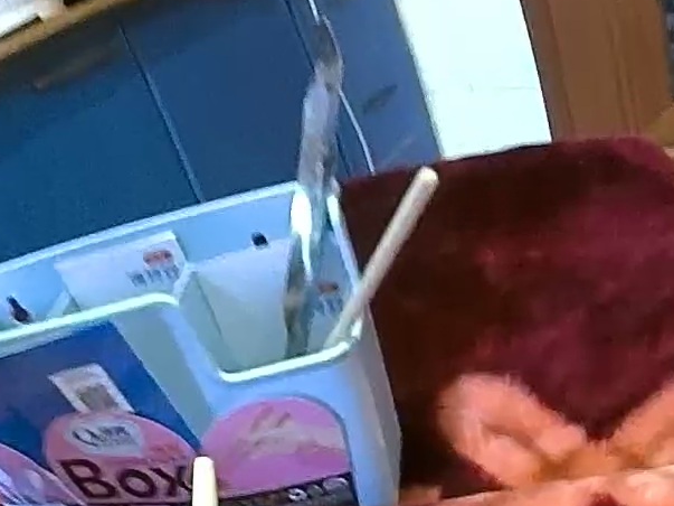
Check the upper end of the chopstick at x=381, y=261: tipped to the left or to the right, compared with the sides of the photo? right
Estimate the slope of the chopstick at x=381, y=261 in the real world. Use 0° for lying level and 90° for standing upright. 49°
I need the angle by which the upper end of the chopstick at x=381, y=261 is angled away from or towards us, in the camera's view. 51° towards
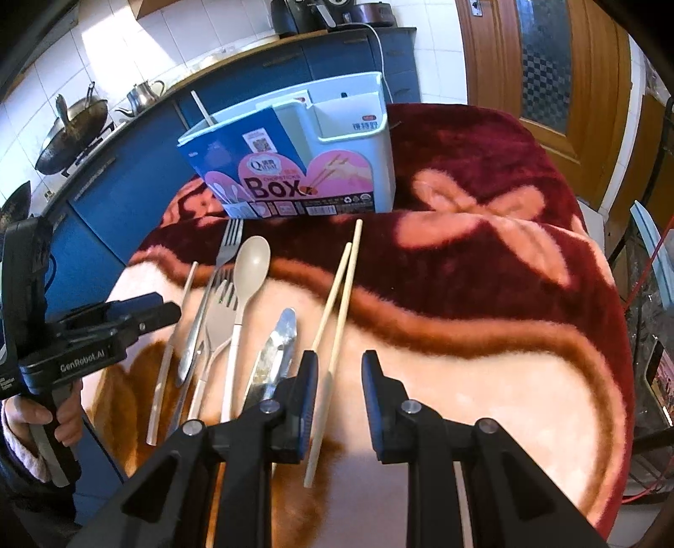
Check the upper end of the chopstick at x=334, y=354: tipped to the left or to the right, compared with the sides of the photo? right
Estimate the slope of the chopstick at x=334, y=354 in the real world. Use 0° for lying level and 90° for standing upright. 1°
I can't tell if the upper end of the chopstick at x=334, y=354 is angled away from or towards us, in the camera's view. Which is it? away
